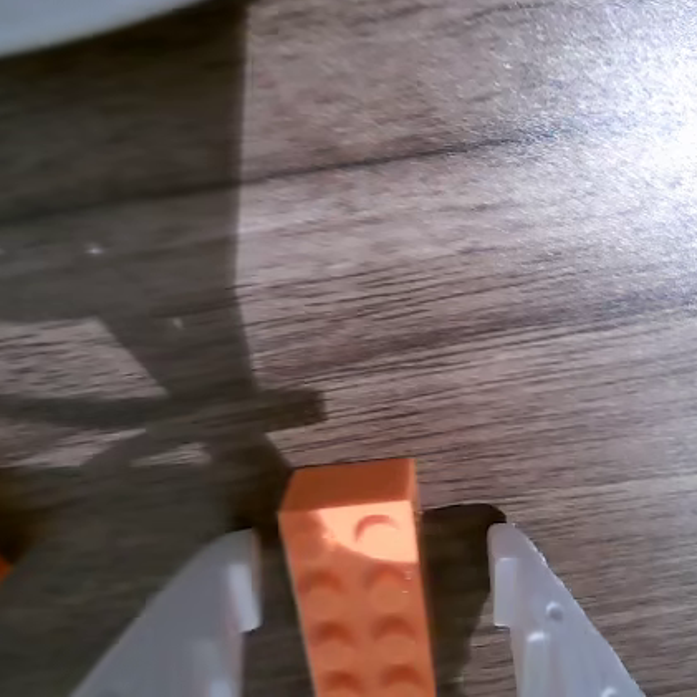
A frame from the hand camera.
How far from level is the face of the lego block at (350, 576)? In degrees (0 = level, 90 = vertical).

3°

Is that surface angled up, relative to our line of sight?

no

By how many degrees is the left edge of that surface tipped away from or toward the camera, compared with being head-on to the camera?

6° away from the camera

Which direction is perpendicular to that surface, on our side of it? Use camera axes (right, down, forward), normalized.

[-0.11, 0.22, -0.97]

